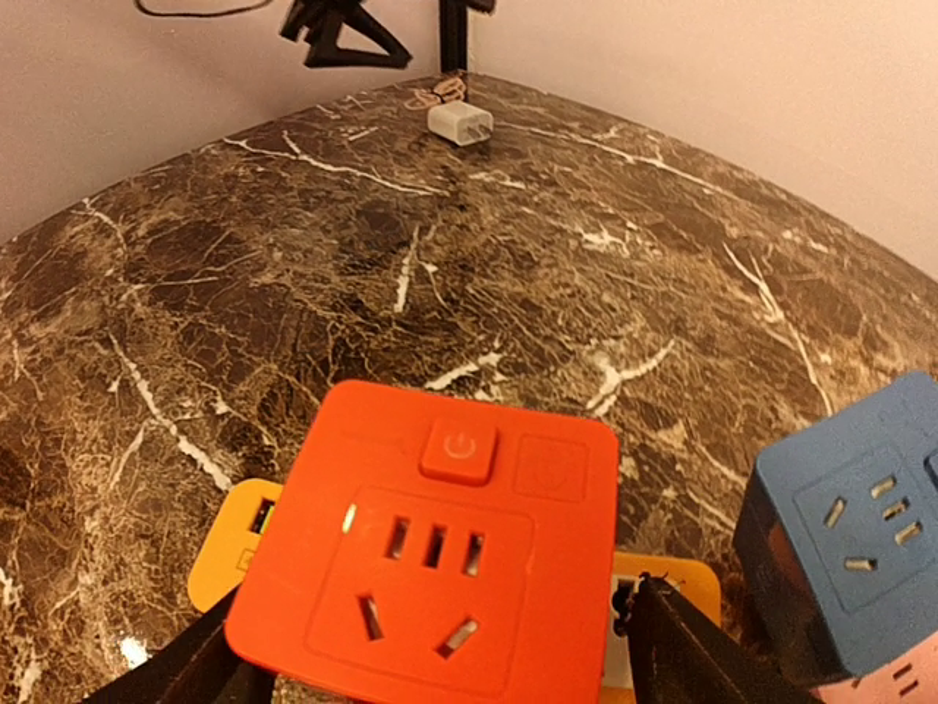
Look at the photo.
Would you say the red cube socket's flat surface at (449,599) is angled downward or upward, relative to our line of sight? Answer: Up.
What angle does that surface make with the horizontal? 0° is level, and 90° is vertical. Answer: 1°.
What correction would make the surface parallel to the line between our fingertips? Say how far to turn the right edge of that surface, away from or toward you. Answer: 0°.
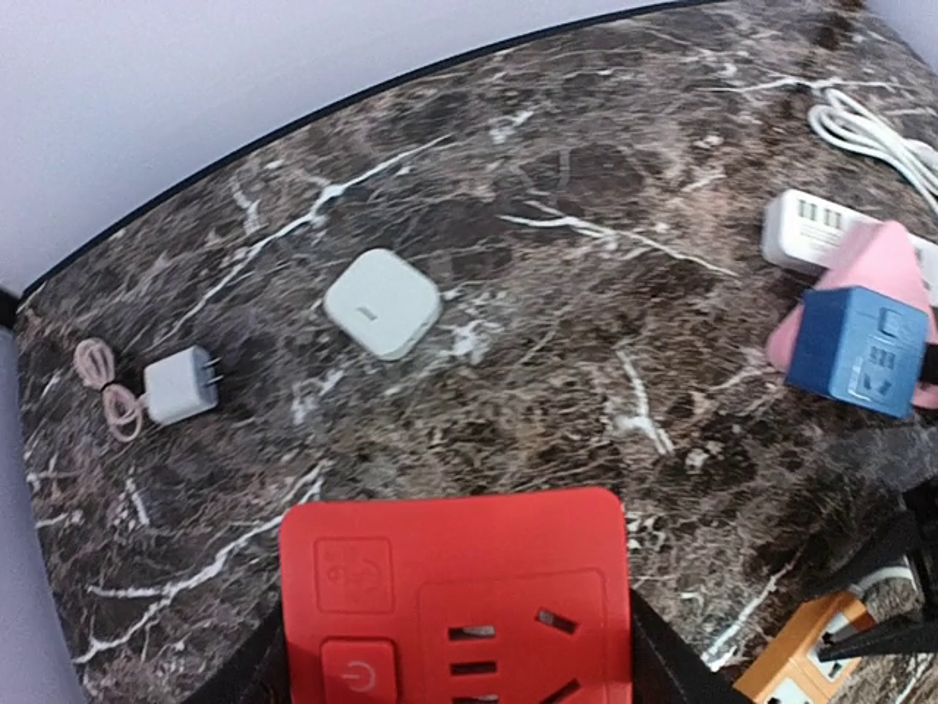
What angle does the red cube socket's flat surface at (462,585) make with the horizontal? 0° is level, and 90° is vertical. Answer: 7°.
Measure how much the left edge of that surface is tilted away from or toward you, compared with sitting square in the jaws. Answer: Toward by 2°.
